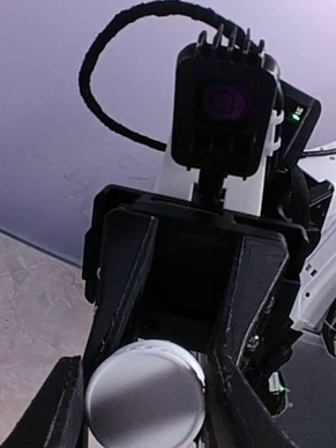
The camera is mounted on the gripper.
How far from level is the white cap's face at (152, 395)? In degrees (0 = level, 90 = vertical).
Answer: 52 degrees.
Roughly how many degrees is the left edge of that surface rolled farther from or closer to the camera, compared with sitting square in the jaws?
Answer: Farther by 3 degrees.
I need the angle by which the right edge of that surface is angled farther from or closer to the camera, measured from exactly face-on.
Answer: Closer by 2 degrees.
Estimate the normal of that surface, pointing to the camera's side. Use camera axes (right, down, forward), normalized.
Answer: (0.01, -0.23, -0.97)
